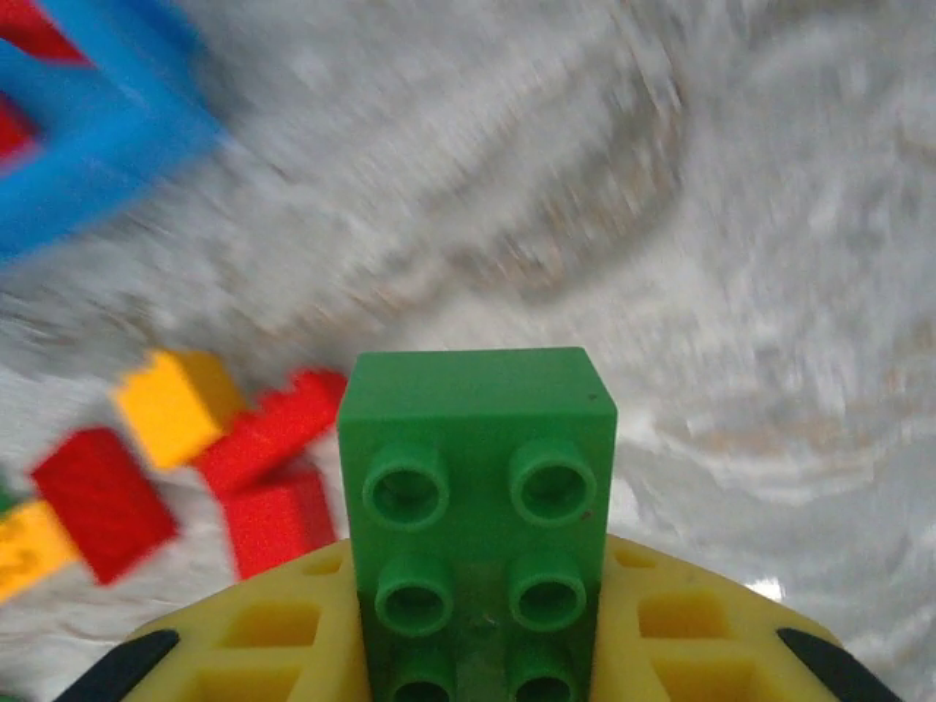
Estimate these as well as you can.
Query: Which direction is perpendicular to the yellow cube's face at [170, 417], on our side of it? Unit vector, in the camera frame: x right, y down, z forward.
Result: x=-0.16, y=-0.02, z=-0.99
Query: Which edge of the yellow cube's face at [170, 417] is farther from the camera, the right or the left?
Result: Left.
